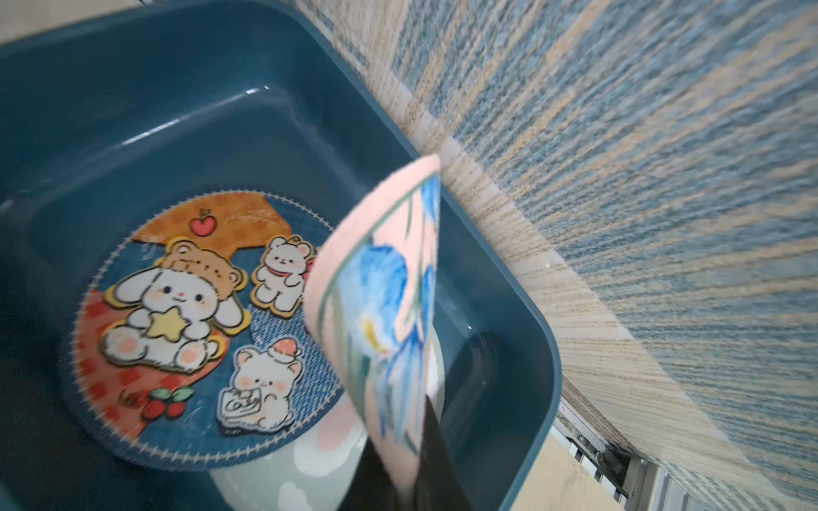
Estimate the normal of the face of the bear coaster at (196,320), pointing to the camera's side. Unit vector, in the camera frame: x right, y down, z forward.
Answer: (0.34, -0.30, -0.89)
